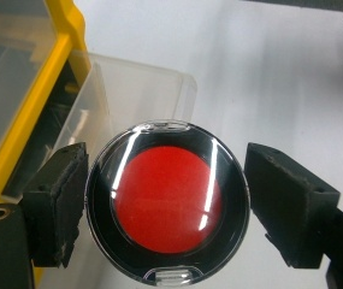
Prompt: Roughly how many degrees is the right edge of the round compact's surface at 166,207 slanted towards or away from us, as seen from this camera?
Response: Away by 6 degrees.

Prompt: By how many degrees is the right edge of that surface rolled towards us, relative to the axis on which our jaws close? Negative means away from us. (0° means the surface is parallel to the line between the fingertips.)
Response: -1

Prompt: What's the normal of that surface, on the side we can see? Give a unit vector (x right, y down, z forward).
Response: x=0.11, y=-0.32, z=-0.94

